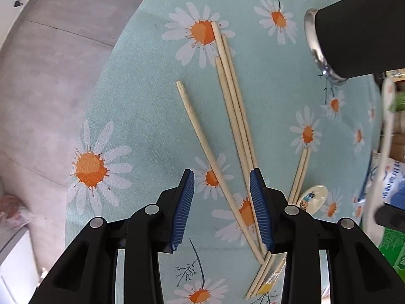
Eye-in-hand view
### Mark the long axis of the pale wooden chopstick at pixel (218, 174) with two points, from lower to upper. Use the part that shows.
(262, 263) and (178, 80)

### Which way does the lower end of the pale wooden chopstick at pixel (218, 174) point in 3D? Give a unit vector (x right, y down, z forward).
[0.40, 0.89, 0.24]

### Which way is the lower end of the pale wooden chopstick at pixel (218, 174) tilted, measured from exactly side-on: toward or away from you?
away

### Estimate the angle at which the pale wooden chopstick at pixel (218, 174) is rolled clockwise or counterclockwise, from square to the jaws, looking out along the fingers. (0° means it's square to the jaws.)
CCW by 23°

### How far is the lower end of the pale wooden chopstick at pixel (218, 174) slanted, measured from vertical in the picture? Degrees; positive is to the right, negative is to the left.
25

